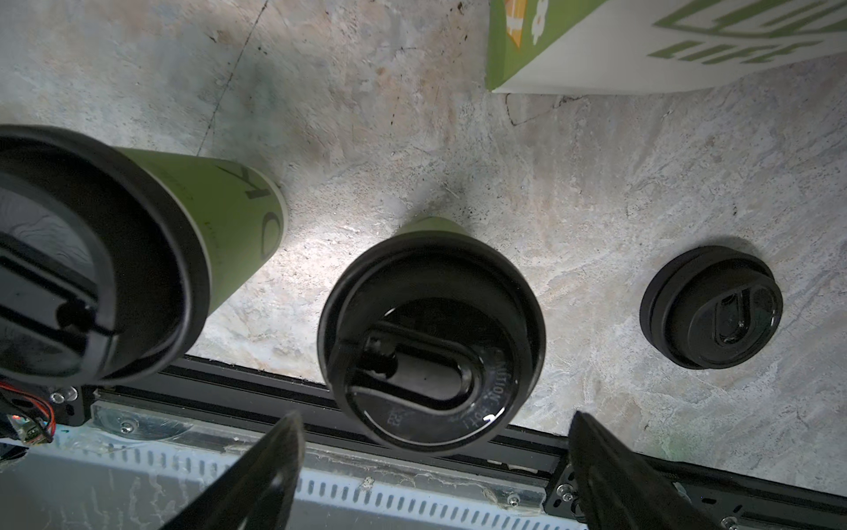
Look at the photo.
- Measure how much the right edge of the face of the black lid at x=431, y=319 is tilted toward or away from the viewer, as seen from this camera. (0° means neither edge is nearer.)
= 2° away
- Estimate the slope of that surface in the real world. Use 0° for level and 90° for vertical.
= 1°
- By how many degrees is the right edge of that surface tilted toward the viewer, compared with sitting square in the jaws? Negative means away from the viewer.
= -2
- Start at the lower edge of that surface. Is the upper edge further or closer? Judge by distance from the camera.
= closer
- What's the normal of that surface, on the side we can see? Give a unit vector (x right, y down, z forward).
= x=0.00, y=0.35, z=-0.94
